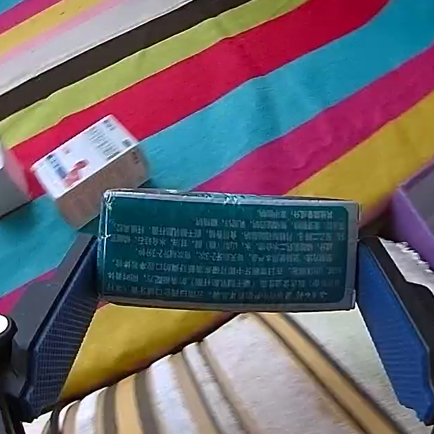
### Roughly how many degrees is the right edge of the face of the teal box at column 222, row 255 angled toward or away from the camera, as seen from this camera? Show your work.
Normal (right, down, forward): [0.04, 0.00, -1.00]
Result: 3° away from the camera

